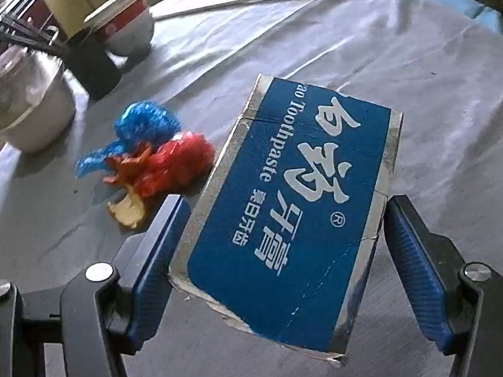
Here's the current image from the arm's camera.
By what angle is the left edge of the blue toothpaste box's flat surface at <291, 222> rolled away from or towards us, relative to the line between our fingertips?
towards by 7°

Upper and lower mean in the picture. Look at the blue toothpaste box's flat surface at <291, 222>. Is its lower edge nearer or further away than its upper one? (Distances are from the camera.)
nearer

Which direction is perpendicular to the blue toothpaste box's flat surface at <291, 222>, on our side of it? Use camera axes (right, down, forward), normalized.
x=0.06, y=-0.32, z=-0.94

